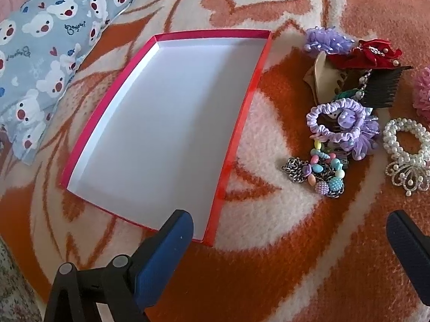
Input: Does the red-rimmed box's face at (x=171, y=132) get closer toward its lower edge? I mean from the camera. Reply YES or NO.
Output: YES
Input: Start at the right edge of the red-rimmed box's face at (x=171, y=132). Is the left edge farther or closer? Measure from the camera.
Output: Farther
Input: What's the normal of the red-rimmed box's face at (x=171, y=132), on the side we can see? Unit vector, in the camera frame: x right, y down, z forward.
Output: x=-0.26, y=-0.47, z=-0.85
